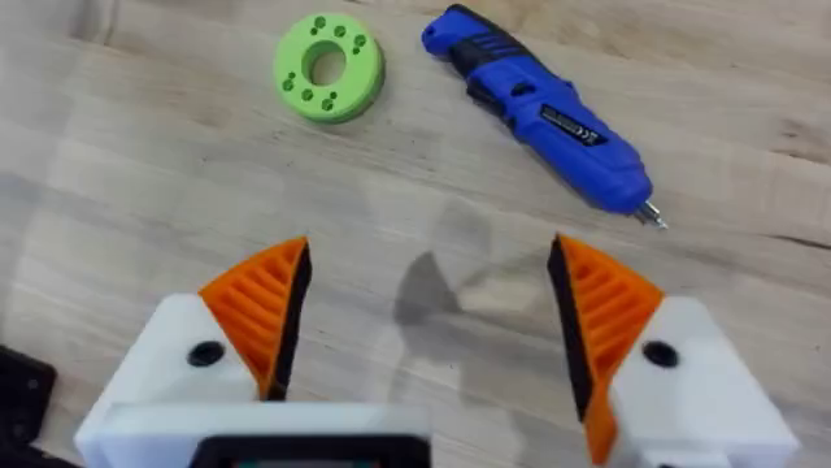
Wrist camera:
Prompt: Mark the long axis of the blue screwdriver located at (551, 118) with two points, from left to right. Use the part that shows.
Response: (440, 9) and (663, 229)

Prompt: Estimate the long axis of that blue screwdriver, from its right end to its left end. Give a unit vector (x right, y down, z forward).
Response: (-0.64, -0.74, 0.20)

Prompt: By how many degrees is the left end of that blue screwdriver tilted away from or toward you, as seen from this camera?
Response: away by 12°

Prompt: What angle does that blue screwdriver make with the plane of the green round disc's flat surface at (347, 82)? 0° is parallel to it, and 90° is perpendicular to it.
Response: 3°

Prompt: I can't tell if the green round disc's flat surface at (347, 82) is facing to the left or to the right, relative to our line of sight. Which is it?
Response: left

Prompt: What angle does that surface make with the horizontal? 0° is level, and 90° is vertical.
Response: 0°

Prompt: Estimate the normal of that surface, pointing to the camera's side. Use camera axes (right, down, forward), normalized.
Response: (-0.17, -0.06, -0.98)

